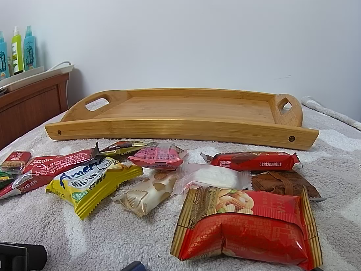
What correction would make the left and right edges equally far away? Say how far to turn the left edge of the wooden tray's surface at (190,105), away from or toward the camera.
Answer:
Turn it toward the camera by 3°
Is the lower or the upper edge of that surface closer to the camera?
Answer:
Lower
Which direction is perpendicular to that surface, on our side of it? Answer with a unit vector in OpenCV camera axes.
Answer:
(-0.03, -0.95, -0.32)
